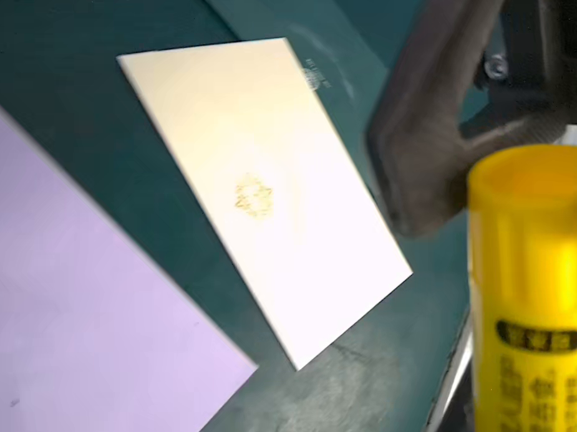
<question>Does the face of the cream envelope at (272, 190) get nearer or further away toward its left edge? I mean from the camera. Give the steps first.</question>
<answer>Normal (right, down, forward): x=0.39, y=-0.27, z=-0.88
Result: nearer</answer>
